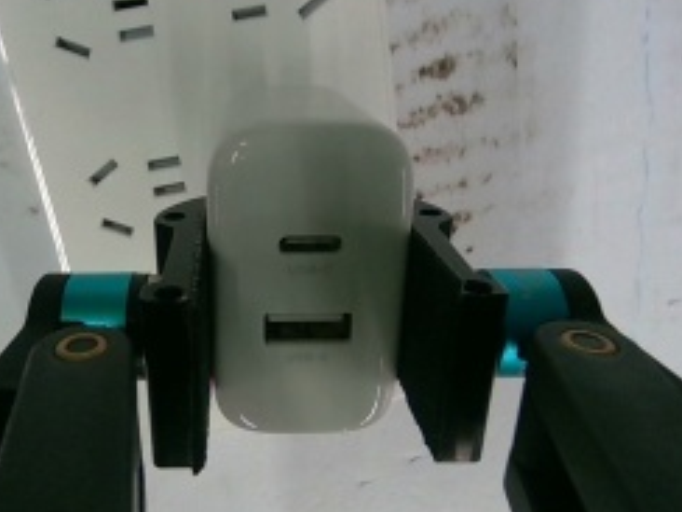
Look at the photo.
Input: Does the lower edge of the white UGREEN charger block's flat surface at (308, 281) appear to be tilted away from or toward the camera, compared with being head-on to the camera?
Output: away
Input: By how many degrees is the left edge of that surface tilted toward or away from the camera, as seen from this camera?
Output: 6° toward
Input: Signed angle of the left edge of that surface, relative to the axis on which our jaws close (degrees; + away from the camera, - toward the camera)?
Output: 1
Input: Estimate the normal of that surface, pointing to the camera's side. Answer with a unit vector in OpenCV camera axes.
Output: x=0.15, y=0.29, z=-0.94
